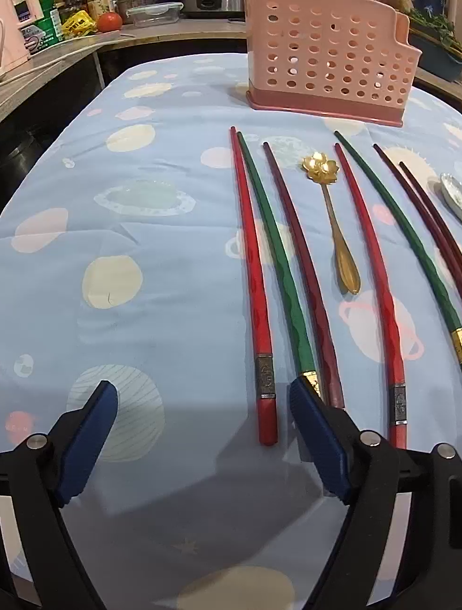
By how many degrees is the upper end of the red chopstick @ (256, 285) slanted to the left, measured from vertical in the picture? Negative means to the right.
6
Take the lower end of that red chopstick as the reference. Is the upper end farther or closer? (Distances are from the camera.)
farther
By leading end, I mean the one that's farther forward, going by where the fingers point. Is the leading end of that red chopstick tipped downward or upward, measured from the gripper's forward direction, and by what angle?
48° upward
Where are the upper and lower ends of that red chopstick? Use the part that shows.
(232, 126) and (267, 445)
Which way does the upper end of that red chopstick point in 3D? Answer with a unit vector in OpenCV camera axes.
(-0.05, -0.89, 0.45)
